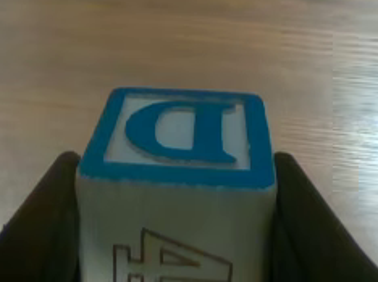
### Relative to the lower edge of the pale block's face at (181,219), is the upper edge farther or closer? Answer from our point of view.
closer

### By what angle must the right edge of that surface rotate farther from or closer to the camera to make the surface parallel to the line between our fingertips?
turn it farther from the camera by 3 degrees

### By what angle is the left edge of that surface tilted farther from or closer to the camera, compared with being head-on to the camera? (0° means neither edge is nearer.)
farther by 3 degrees

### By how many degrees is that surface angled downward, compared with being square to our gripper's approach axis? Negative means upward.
-9

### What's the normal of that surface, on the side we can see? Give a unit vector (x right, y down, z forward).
(-0.03, 0.52, -0.86)

